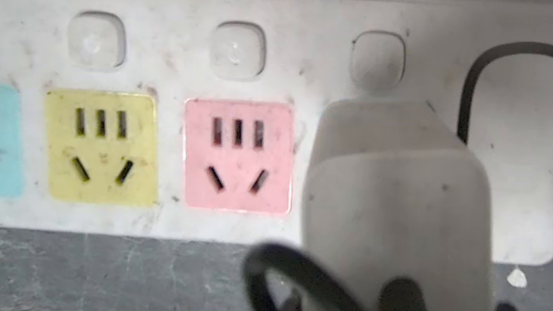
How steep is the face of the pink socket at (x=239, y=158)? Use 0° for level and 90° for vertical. 0°
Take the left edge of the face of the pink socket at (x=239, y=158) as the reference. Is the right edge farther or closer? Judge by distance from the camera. closer
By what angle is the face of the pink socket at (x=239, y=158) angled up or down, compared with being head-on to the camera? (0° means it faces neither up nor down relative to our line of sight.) down by 22°
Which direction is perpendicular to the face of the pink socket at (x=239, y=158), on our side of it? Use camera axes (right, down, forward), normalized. (-0.24, 0.36, -0.90)
